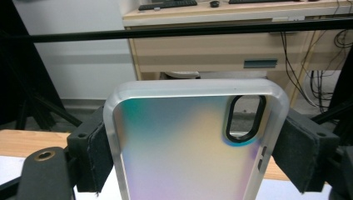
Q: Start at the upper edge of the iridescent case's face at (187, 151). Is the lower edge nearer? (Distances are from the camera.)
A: no
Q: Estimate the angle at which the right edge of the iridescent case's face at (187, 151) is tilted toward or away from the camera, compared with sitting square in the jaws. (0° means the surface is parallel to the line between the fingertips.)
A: 4° away from the camera
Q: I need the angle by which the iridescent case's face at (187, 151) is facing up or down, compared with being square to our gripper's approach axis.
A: 10° down
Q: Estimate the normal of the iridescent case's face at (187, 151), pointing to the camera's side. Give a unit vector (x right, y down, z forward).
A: x=0.07, y=0.46, z=-0.88
